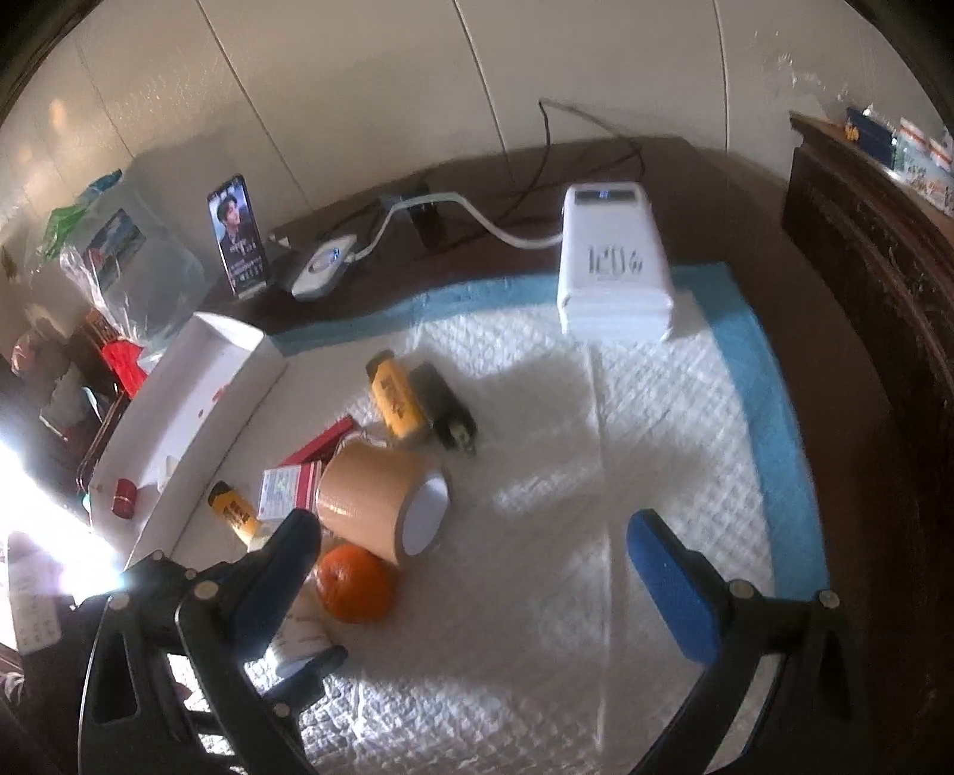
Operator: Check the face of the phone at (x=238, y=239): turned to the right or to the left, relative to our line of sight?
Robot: left
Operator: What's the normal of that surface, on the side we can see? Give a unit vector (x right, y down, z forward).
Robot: [-0.08, 0.42, -0.90]
